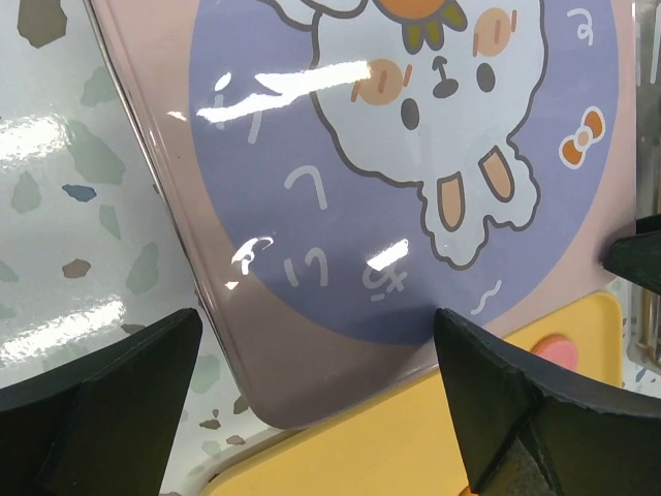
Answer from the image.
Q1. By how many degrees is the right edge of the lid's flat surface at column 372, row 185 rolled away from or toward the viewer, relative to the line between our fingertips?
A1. away by 20°

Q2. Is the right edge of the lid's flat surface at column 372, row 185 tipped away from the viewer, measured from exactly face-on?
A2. yes

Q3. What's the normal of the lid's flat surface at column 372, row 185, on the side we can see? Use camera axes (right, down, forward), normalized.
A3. (0.34, 0.20, -0.92)

